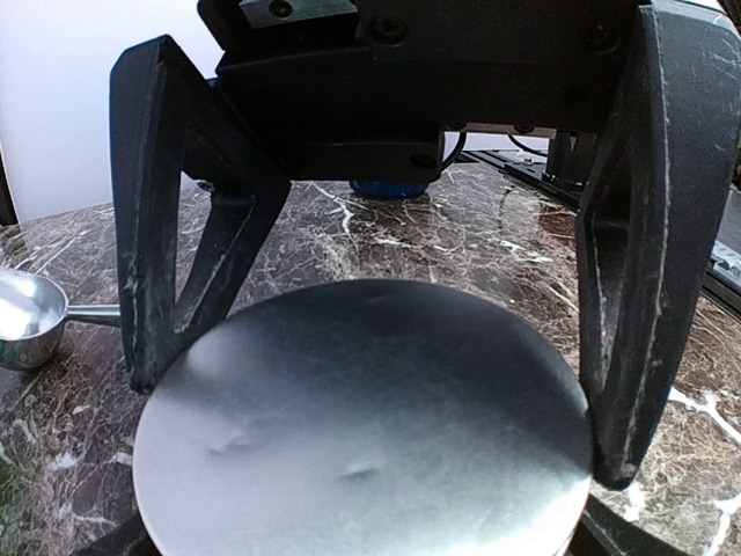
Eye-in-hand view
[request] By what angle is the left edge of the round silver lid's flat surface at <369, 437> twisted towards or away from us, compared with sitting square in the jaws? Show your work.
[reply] Normal (right, down, forward): x=-0.03, y=-0.84, z=-0.54
Line between the fingertips: x=1.00, y=-0.02, z=0.01
Result: 1° away
